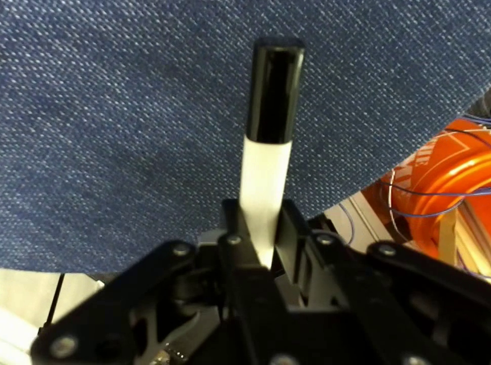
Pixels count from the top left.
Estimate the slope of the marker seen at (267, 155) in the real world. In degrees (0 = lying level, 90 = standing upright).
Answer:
5 degrees
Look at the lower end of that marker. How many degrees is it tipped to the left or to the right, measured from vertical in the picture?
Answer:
to the left by 5 degrees
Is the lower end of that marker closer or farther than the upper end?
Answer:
farther
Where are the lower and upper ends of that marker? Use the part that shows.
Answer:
(257, 265) and (278, 38)
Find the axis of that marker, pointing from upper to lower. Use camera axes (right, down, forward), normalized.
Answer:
x=-0.05, y=0.87, z=0.49
